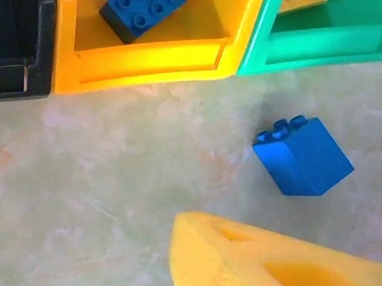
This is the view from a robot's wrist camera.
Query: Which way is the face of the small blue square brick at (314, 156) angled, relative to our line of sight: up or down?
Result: up
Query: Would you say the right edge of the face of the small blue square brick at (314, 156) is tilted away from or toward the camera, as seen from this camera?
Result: away
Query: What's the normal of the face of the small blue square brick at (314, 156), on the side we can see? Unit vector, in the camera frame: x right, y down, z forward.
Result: [0.46, -0.12, -0.88]
